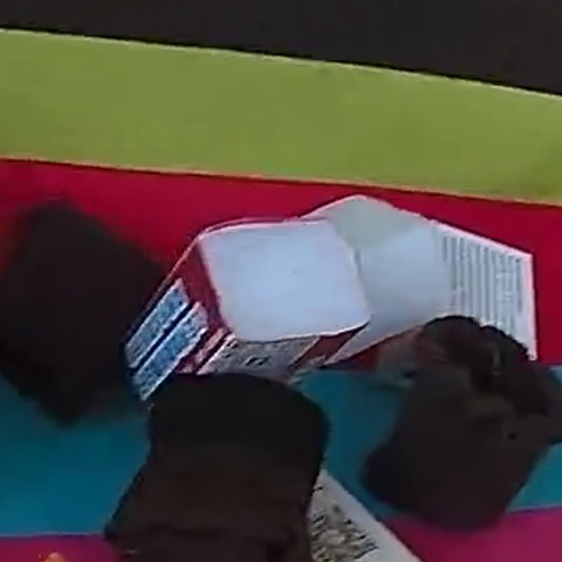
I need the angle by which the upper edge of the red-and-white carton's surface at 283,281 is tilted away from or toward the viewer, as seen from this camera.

27 degrees away.

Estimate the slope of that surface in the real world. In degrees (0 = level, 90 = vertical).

31 degrees.

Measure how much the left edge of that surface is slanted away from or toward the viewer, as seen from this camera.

26 degrees toward.

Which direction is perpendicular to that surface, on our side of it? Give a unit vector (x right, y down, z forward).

x=0.40, y=-0.42, z=-0.82

